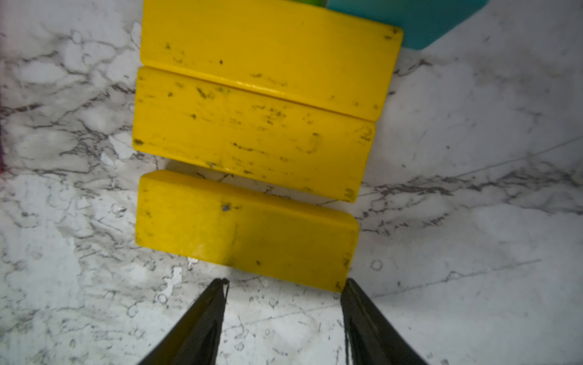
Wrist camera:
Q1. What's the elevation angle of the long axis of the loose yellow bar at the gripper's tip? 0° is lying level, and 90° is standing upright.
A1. 1 degree

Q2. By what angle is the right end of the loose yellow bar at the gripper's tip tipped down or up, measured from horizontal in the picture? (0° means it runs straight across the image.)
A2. Down by 16 degrees

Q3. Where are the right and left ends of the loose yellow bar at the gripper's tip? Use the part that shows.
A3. [355, 263] and [131, 200]

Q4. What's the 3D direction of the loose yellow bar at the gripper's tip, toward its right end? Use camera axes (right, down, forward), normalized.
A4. x=0.97, y=0.25, z=0.05

